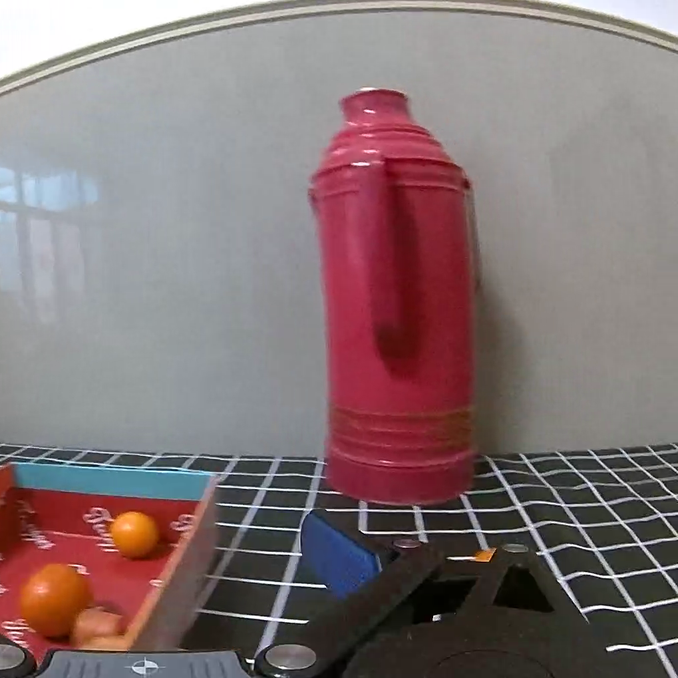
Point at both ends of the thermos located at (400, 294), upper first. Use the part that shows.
(375, 87) and (392, 505)
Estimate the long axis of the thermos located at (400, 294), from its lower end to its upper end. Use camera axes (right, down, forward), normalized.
[-0.02, -0.99, -0.11]
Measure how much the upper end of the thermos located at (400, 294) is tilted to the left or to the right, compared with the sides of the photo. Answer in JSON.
{"direction": "left", "degrees": 2}
